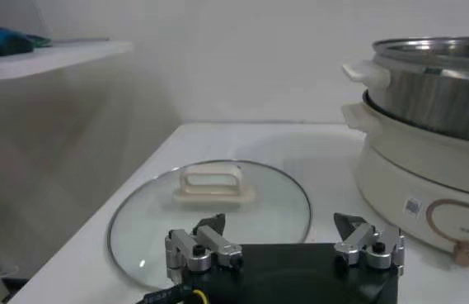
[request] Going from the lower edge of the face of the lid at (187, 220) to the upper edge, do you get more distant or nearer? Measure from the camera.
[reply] more distant
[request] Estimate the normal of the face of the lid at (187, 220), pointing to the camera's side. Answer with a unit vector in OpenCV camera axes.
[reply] [-0.06, -0.89, -0.46]
